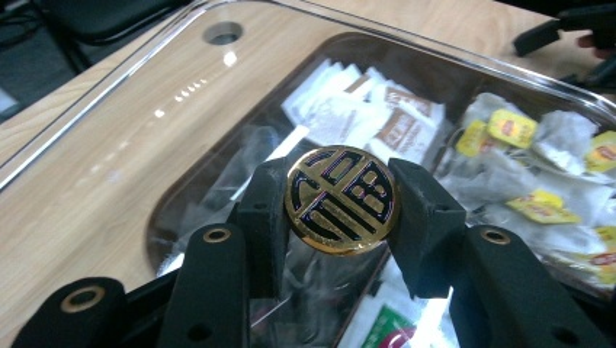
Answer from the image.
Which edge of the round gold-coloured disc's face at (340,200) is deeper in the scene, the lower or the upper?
the upper edge
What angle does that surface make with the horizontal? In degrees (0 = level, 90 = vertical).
2 deg
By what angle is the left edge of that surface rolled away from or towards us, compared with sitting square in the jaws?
away from us by 1 deg
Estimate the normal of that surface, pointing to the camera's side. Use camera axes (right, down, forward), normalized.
(-0.02, -0.51, -0.86)
